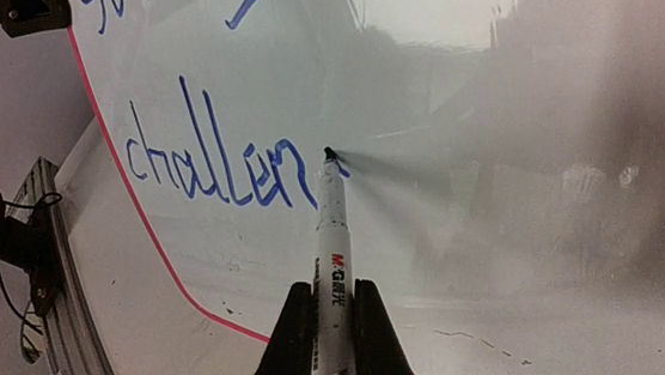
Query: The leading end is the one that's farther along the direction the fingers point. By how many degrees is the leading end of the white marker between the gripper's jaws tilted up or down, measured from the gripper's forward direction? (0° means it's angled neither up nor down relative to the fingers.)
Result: 0°
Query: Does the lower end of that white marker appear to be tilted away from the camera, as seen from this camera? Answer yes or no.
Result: no
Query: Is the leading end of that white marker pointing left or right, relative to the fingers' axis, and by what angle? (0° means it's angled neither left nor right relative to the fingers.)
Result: 1° left
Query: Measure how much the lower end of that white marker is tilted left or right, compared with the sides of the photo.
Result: 1° right
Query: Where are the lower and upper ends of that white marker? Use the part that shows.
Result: (x=335, y=374) and (x=331, y=147)
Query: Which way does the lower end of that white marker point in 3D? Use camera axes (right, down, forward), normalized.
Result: x=0.01, y=0.64, z=-0.77
